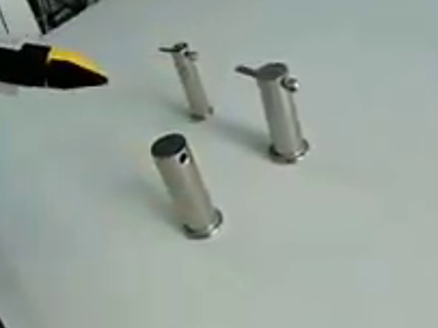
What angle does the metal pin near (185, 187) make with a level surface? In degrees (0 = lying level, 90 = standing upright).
89°
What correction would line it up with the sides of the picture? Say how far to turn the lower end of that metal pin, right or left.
Turn it left by 24°
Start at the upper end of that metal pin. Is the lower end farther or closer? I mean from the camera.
Farther
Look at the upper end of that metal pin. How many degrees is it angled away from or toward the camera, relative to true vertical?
Toward the camera by 1°
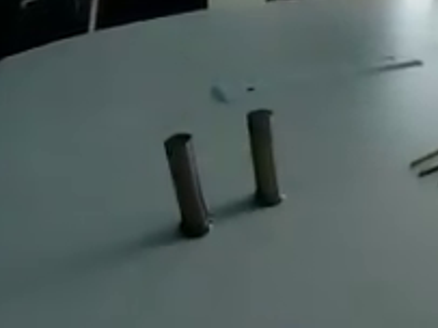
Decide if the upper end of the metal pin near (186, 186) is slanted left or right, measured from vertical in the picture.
Left
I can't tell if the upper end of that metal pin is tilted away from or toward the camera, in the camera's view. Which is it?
Toward the camera
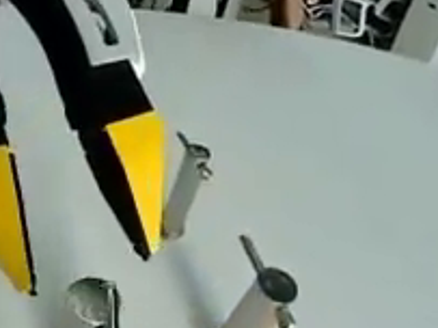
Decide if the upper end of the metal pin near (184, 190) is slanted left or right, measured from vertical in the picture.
Right
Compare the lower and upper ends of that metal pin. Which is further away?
The lower end
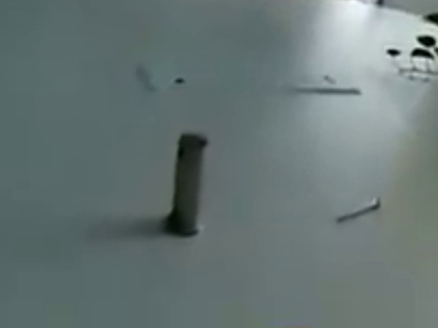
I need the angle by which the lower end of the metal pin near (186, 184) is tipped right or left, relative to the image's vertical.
Left by 5°
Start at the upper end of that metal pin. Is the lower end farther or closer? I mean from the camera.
Farther
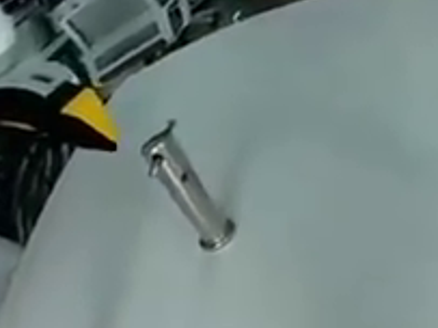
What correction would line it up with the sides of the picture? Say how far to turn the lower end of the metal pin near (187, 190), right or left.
Turn it left by 35°
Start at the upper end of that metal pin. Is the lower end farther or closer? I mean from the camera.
Farther
